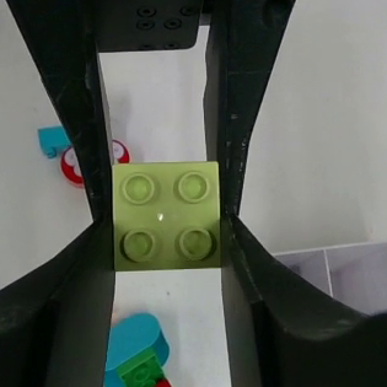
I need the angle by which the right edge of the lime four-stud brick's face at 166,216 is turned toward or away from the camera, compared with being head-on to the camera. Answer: 0°.
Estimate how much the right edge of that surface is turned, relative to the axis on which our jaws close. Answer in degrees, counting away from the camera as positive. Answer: 3
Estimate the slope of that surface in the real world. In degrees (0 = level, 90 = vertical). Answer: 15°.
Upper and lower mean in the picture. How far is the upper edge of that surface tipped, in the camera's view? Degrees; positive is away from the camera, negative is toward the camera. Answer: 2
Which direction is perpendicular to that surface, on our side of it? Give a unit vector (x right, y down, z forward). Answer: x=0.05, y=-0.09, z=-0.99
